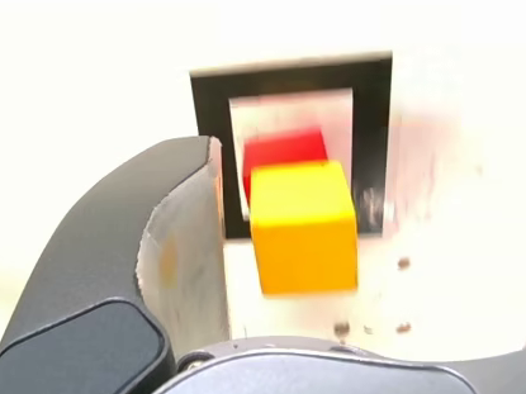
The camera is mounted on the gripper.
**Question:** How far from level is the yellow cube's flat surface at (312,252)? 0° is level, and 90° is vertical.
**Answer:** 1°

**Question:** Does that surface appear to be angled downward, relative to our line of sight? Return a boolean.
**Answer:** True

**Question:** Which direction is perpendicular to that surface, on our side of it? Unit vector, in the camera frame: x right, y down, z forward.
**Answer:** [0.00, 0.54, -0.84]

